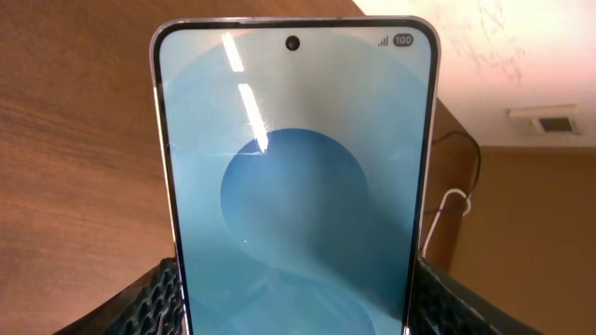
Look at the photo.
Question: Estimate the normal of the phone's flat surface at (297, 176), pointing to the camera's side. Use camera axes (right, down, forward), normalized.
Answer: [-0.02, 0.25, -0.97]

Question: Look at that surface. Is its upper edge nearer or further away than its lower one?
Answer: Nearer

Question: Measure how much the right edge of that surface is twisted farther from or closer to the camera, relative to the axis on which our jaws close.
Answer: Closer by 1 deg

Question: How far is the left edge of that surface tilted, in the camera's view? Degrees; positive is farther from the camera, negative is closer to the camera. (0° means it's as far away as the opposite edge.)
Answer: 1

